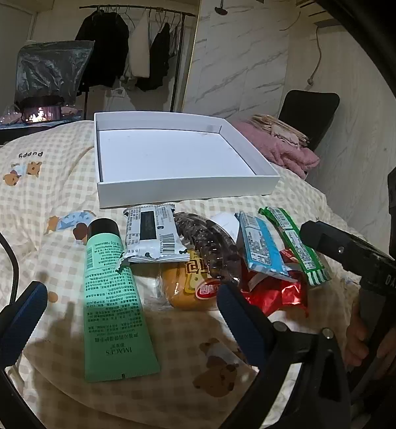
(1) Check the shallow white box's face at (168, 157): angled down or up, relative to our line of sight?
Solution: Up.
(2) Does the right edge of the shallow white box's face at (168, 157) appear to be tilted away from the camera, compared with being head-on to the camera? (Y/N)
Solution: Y
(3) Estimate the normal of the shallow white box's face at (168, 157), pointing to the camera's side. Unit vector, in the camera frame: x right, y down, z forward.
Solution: x=0.30, y=-0.62, z=-0.72
